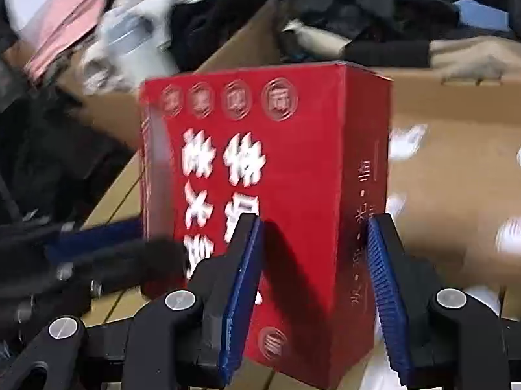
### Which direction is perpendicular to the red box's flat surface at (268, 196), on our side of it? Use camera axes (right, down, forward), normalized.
(-0.68, 0.17, -0.72)

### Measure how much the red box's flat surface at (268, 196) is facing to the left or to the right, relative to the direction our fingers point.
36° left

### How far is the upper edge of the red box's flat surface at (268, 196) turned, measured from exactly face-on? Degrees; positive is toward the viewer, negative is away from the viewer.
13

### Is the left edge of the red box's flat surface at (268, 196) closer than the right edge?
no

